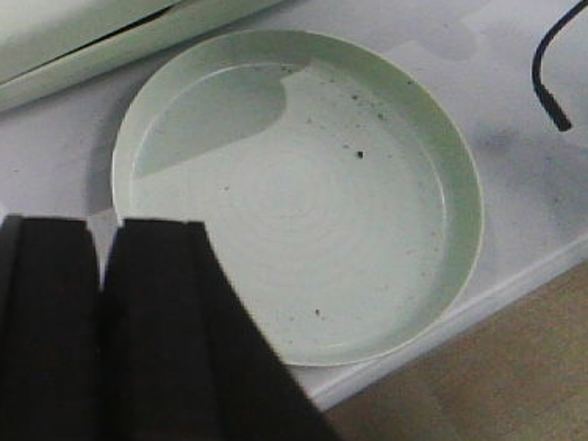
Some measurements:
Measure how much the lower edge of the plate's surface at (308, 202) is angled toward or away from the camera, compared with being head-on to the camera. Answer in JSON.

{"direction": "toward", "degrees": 23}

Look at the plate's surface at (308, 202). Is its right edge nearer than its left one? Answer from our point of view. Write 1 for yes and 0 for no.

0

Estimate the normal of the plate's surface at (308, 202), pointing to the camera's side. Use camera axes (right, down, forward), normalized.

x=0.19, y=-0.36, z=-0.91

